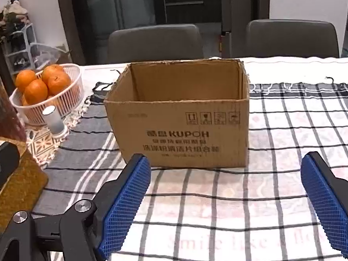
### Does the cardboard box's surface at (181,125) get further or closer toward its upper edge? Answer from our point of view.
closer

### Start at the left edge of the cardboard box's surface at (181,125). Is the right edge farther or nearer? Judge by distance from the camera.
nearer

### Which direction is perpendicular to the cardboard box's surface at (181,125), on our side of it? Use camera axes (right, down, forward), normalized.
x=-0.17, y=0.66, z=-0.73

